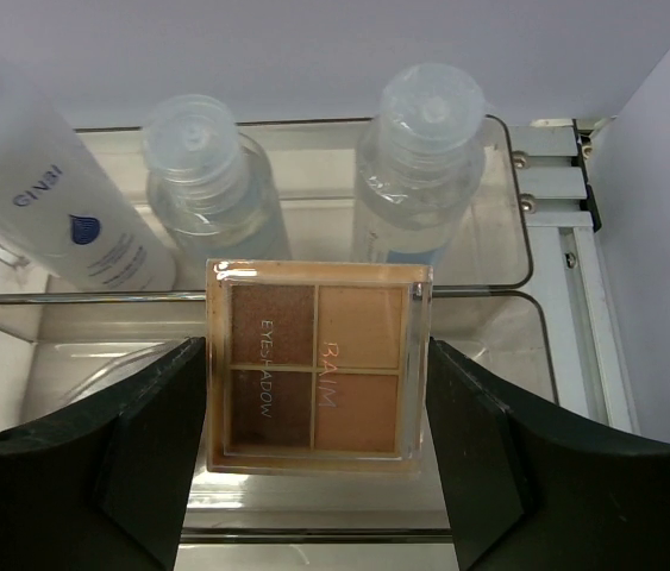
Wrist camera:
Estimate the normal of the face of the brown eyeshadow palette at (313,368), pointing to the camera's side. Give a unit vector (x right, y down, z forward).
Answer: [0.05, 0.05, -1.00]
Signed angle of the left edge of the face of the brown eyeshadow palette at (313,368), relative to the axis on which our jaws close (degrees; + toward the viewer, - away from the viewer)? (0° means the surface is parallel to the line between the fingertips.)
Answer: 1
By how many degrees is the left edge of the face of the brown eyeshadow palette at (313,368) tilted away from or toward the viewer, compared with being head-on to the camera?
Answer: 0°
